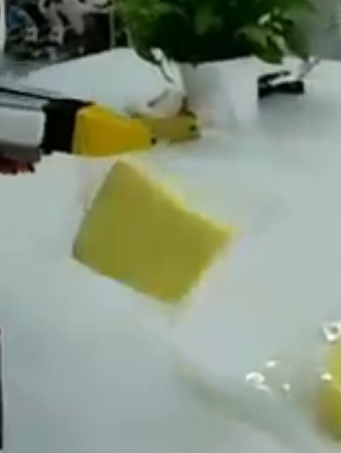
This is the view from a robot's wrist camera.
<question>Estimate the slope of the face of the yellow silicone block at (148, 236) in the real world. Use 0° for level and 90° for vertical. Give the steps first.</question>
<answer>Normal (right, down, forward): x=-0.06, y=0.14, z=-0.99
Up: x=-0.16, y=-0.85, z=-0.50
Result: 67 degrees.</answer>
